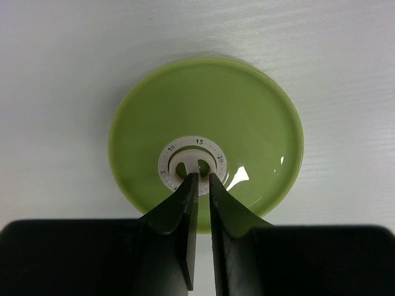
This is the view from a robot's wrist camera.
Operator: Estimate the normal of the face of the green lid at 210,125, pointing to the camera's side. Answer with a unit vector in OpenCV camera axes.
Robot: (-0.01, 0.37, -0.93)
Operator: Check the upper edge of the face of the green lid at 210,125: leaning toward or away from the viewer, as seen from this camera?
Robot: toward
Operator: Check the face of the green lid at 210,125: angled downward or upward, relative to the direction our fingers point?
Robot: up
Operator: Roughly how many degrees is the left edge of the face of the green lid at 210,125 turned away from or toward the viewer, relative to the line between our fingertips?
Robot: toward by 1 degree
